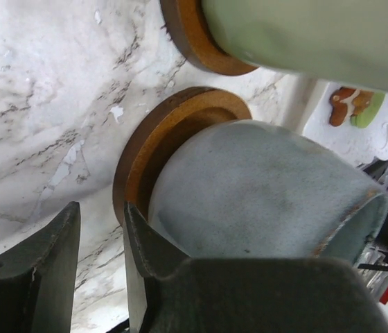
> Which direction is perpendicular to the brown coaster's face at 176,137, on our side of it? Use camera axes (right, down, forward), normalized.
[0.69, 0.40, -0.61]
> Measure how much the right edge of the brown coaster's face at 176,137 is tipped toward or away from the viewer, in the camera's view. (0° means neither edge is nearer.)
44 deg away from the viewer
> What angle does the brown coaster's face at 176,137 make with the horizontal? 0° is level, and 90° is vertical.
2 deg
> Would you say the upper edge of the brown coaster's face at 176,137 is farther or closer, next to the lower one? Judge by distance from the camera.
closer
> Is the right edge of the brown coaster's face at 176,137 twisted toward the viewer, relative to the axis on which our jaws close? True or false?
false
